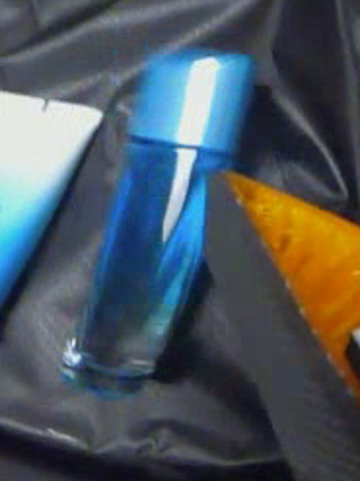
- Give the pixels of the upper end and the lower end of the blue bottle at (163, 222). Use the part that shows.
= (216, 51) and (96, 388)
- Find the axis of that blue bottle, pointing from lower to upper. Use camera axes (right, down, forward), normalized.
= x=0.27, y=-0.94, z=-0.22
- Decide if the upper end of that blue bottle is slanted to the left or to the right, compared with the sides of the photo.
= To the right.
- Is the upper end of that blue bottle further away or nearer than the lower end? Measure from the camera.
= Nearer.
